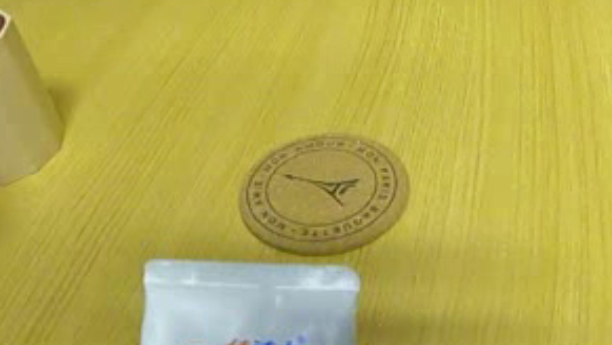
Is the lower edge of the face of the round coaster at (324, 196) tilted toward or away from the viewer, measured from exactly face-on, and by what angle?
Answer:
toward the viewer by 43°
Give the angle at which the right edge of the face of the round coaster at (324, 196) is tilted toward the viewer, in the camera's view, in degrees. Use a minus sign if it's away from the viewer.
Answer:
9
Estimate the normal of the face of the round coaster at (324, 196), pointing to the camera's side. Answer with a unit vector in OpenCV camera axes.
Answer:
x=-0.14, y=-0.70, z=-0.70
